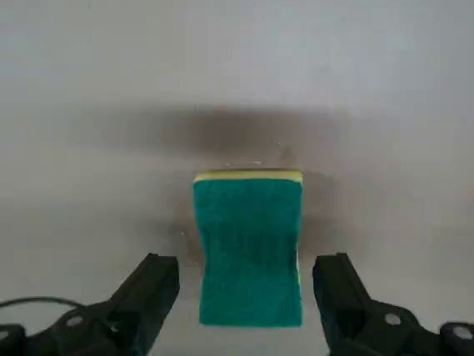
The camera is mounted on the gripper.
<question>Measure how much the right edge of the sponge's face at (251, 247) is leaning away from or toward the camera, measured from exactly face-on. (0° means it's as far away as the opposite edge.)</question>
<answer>toward the camera by 5°</answer>
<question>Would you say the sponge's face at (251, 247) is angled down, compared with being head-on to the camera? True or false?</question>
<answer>true</answer>
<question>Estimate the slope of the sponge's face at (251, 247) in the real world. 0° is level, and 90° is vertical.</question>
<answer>1°</answer>
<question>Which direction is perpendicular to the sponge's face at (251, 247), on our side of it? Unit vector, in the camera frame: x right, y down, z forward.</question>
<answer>[-0.13, 0.26, -0.96]</answer>
